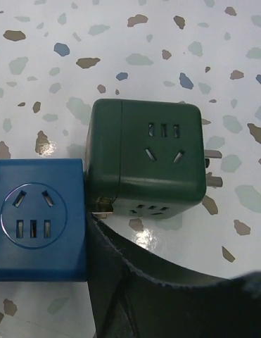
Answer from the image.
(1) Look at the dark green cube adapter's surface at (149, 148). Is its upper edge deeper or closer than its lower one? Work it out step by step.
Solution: Normal (right, down, forward): (0.21, -0.33, -0.92)
Result: Deeper
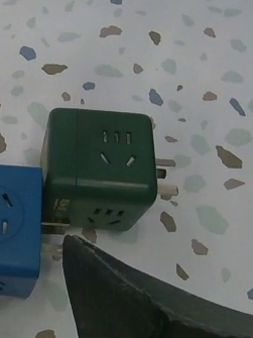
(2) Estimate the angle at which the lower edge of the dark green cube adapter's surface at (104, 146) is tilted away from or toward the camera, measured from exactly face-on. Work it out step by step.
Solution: Normal (right, down, forward): (0.27, -0.45, -0.85)
Result: 30 degrees toward
